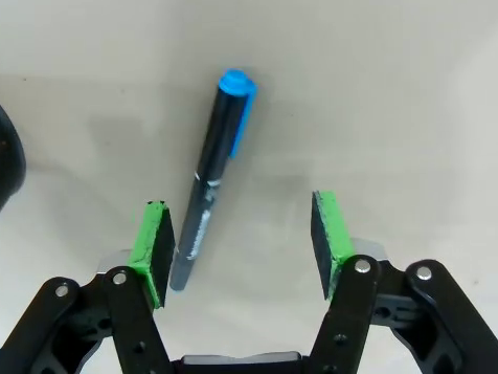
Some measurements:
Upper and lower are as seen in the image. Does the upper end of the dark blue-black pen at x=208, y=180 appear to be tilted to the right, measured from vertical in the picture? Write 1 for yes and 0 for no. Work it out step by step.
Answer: Ends: upper x=242, y=71; lower x=174, y=290
Result: 1
